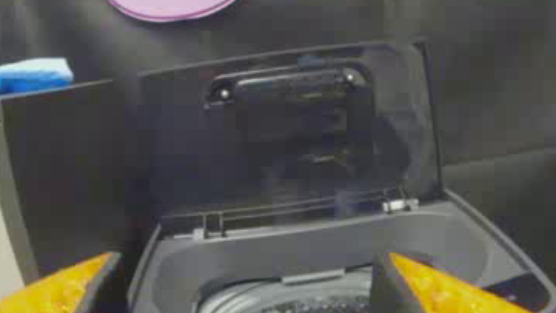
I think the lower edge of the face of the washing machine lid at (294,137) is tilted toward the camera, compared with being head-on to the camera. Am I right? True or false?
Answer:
False.
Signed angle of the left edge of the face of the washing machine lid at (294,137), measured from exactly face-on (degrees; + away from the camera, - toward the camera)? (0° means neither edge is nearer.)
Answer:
-5
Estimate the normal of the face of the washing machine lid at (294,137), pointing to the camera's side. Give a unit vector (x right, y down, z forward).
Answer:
x=0.05, y=0.25, z=-0.97
